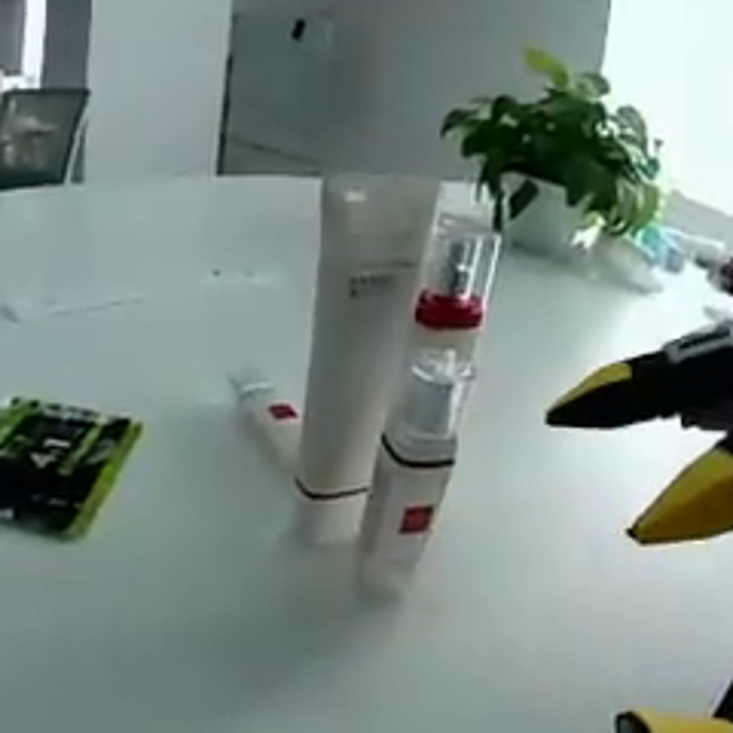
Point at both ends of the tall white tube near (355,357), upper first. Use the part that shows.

(384,170) and (320,543)

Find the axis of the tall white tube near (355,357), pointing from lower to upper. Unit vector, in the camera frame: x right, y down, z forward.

(0.17, -0.91, -0.39)

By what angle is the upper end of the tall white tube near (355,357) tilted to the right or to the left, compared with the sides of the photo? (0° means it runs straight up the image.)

10 deg to the right

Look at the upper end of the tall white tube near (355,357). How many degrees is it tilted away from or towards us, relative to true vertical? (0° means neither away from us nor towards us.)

2 deg away from us

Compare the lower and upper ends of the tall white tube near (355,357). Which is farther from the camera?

the lower end

